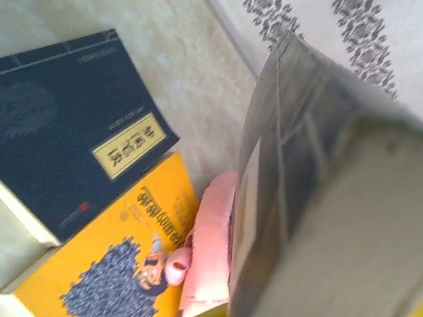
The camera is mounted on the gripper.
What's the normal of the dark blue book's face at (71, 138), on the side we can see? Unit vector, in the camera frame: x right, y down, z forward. x=0.79, y=-0.24, z=-0.57
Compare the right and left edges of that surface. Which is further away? The right edge
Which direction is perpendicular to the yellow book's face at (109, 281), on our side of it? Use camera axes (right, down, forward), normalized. x=0.82, y=-0.15, z=-0.55
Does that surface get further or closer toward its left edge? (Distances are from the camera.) Closer
